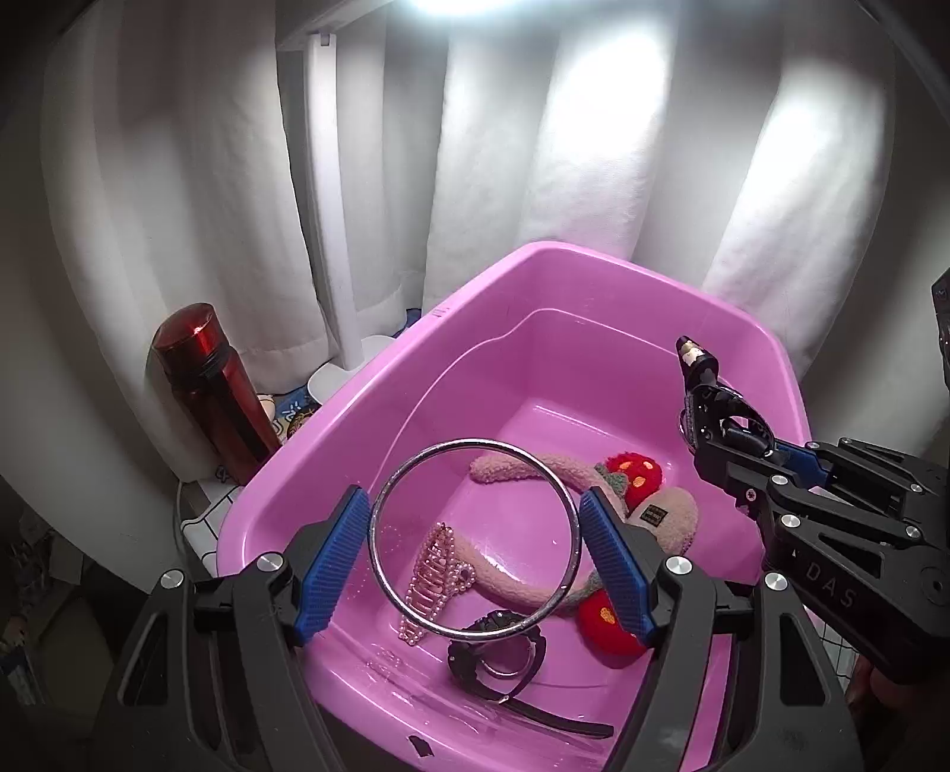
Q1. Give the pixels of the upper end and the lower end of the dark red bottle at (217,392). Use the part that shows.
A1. (180,309) and (263,471)

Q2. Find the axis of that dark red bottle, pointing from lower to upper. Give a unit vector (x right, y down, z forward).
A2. (-0.03, -0.78, -0.62)

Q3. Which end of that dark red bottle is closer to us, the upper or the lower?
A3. upper

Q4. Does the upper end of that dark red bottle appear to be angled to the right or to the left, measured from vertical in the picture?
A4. left

